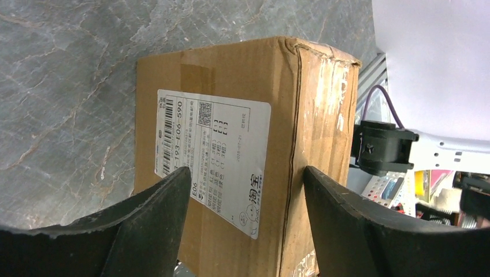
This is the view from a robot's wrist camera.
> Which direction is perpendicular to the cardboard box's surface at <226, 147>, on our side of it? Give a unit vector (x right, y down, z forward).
(-0.70, 0.03, -0.71)
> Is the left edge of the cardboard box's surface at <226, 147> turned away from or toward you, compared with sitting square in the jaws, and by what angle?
44 degrees away from me.
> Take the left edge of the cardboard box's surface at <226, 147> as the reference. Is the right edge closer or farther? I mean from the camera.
Closer.
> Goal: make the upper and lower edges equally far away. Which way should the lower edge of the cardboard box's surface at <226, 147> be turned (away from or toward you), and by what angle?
Turn it 5 degrees toward me.
